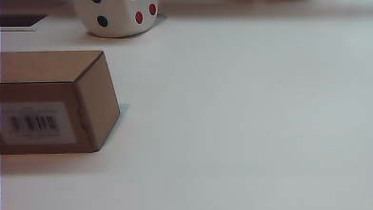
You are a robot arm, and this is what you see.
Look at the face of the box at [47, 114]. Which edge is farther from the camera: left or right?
left
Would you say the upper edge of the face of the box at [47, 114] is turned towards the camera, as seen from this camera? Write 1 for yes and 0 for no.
1
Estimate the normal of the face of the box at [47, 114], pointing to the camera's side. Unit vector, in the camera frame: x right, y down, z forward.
(-0.20, 0.47, -0.86)
